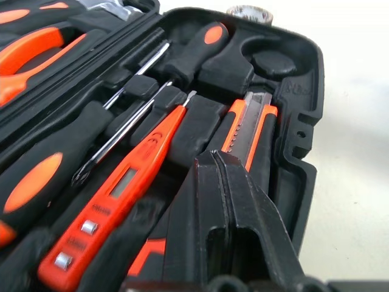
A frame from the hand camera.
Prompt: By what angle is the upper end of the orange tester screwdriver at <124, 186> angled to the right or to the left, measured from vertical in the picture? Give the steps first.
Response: Ends: upper <185, 107>; lower <47, 286>
Result: 38° right

